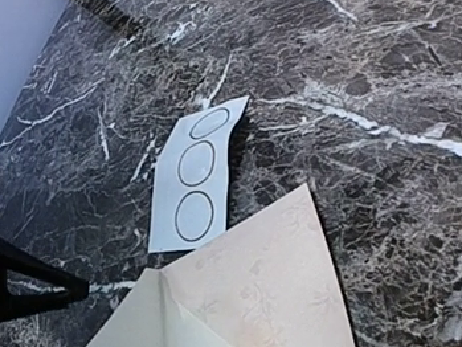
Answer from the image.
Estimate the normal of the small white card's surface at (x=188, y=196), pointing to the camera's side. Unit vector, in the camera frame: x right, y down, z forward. x=-0.60, y=-0.29, z=-0.74
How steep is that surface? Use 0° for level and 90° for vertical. 11°
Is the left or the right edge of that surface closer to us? the right edge
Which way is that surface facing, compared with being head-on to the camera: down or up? up
